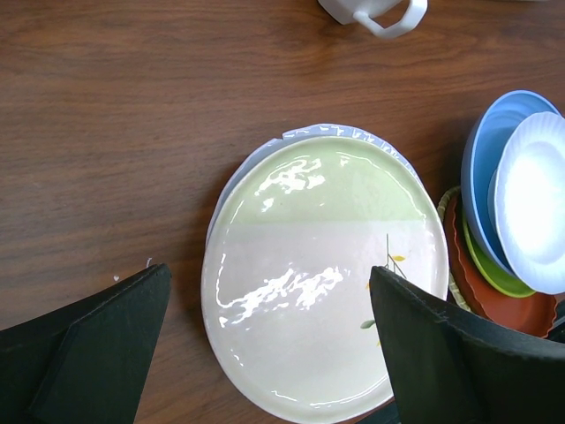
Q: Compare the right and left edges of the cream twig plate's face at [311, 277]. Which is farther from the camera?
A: The right edge
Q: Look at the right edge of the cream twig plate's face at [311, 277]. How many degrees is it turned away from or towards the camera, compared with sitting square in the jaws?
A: 25 degrees away from the camera
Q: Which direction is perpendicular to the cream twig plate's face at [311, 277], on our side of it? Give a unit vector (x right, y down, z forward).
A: (0.42, -0.04, -0.91)
